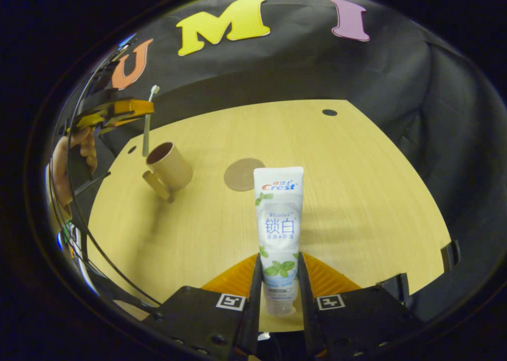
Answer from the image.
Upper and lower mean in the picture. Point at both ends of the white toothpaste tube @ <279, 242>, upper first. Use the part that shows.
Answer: <277, 167> and <282, 315>
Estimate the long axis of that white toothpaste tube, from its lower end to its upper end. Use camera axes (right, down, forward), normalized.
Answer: (-0.03, -1.00, -0.01)
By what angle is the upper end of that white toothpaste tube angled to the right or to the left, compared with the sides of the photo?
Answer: to the left by 2°
